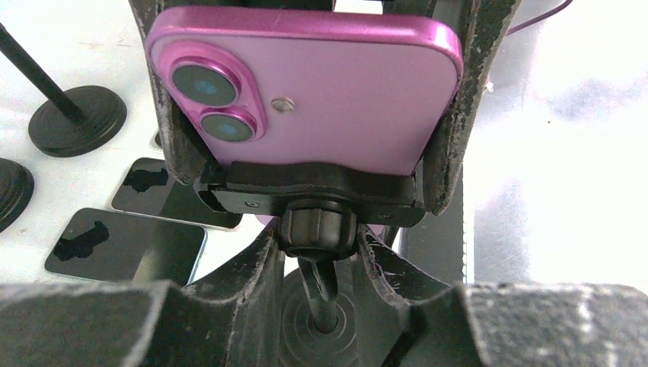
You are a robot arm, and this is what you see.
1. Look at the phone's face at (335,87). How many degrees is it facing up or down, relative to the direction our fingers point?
down by 11 degrees
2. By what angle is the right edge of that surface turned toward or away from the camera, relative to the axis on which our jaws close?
toward the camera by 5 degrees
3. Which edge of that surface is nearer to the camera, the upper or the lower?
the upper edge
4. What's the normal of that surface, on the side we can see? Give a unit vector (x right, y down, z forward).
x=-0.08, y=0.87, z=-0.48
